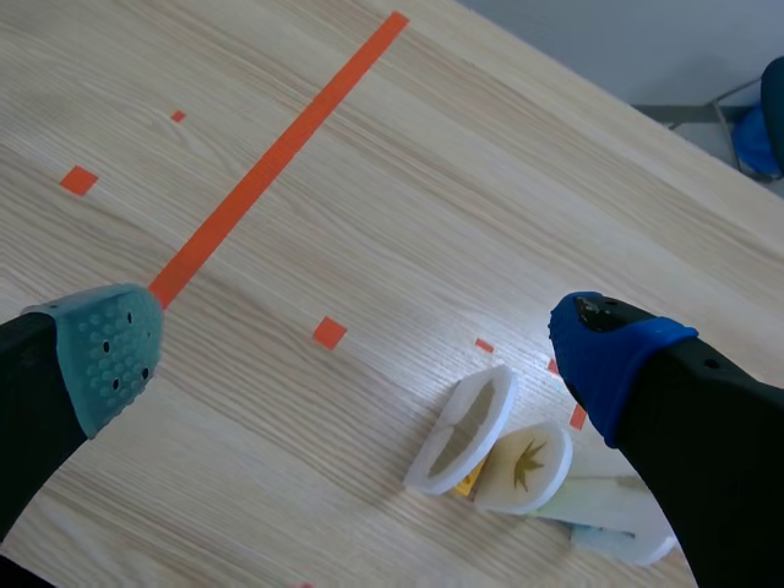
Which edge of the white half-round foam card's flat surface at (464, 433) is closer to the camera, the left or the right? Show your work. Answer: Normal (right, down, forward): [-0.80, -0.60, -0.04]
Result: right
